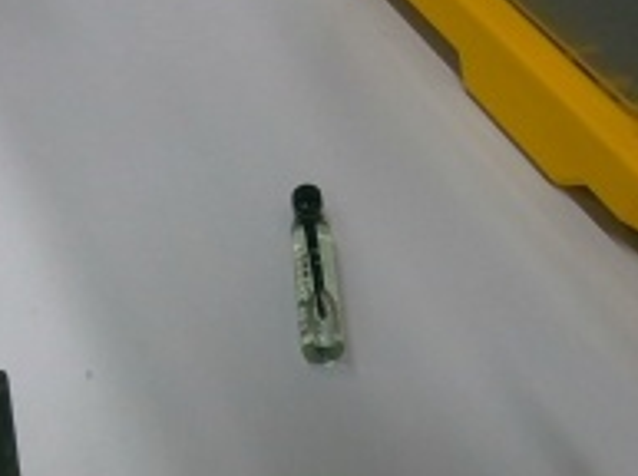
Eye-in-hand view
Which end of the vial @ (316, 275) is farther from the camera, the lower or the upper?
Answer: Upper.
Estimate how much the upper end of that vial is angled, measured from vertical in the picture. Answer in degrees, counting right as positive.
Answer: -6
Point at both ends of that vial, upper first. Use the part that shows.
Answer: (306, 185) and (325, 362)
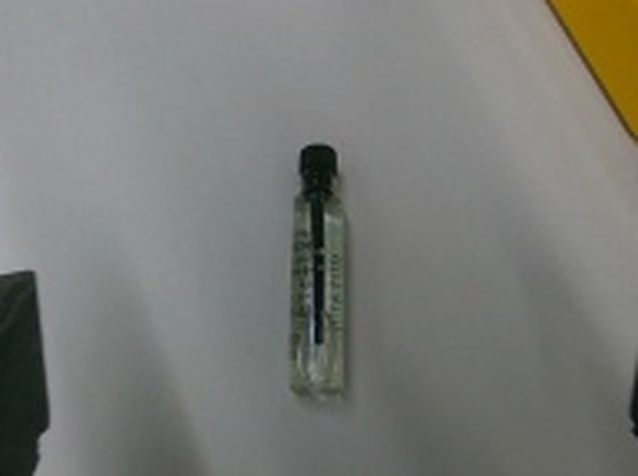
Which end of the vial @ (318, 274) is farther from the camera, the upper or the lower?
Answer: Upper.
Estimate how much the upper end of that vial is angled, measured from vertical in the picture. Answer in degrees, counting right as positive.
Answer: 1
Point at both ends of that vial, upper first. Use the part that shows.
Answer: (319, 147) and (316, 401)
